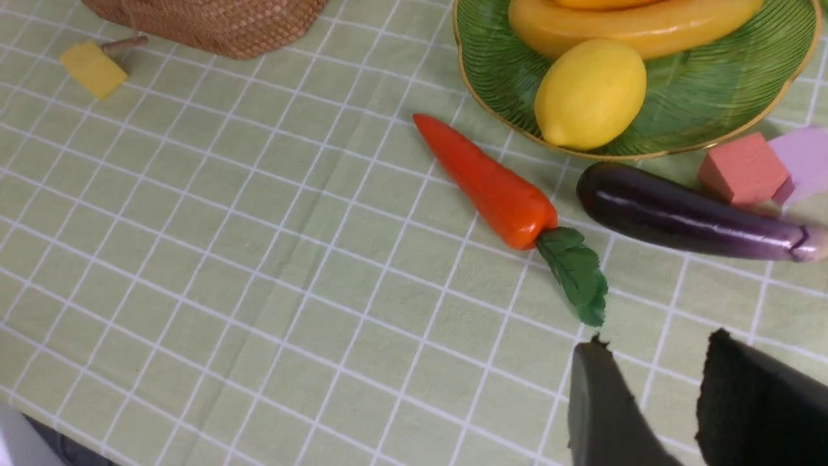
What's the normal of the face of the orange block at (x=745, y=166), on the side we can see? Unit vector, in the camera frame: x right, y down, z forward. x=-0.20, y=-0.38, z=-0.90
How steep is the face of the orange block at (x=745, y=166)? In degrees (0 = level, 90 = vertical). 2 degrees
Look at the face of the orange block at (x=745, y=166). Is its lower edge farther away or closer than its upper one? Closer
